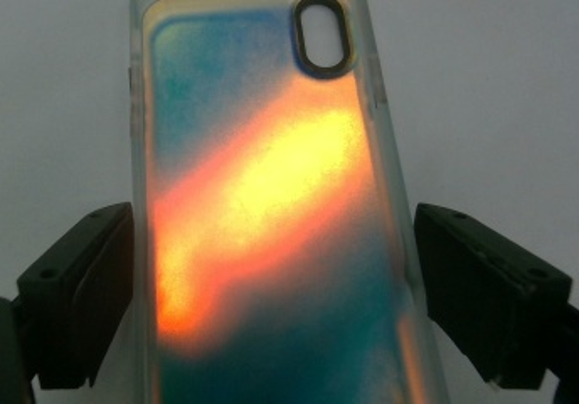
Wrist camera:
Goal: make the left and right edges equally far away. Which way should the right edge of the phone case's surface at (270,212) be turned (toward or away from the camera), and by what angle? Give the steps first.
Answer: Normal (right, down, forward): (0.16, -0.26, -0.95)
Result: Turn it toward the camera by 6°
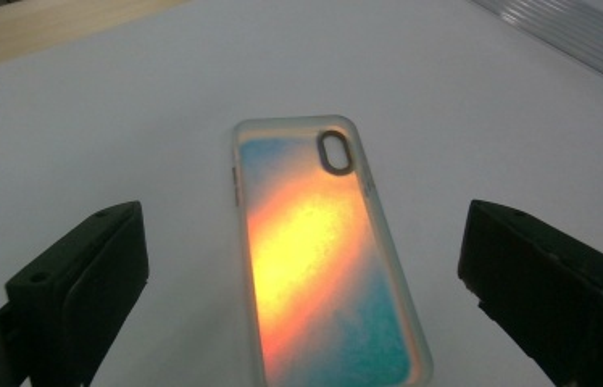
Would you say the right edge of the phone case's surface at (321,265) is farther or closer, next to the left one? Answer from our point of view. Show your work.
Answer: Normal (right, down, forward): (0.17, -0.51, -0.84)
Result: Farther
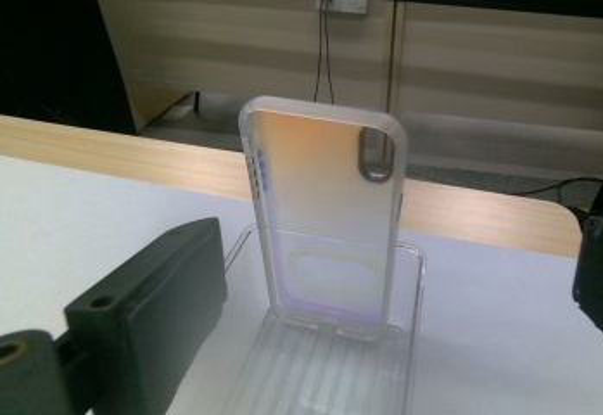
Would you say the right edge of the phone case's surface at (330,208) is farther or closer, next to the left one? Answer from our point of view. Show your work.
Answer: Normal (right, down, forward): (-0.30, 0.62, -0.72)
Result: Closer
